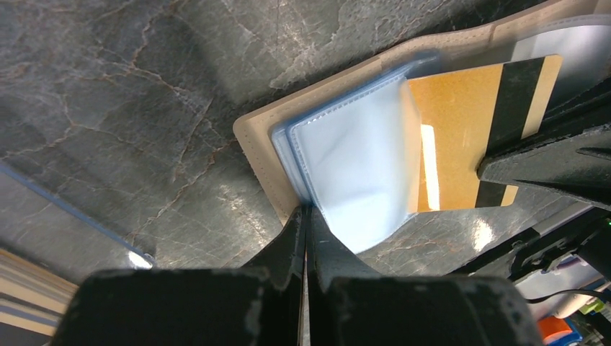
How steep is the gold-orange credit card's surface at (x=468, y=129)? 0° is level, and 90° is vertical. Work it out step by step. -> Normal (right, down, forward): [-0.14, 0.66, -0.74]
Up: [0.35, 0.61, -0.71]
Result: 29°
